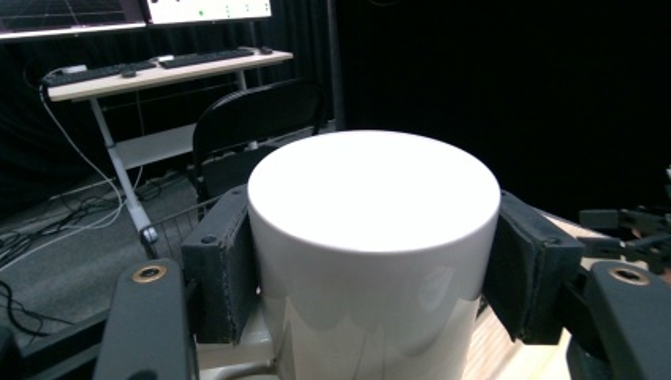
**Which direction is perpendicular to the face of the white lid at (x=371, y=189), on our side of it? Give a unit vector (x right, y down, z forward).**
[0.00, -0.84, -0.54]

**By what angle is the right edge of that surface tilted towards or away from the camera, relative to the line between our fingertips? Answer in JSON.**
{"direction": "none", "degrees": 0}

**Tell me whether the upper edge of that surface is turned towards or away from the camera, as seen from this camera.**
away

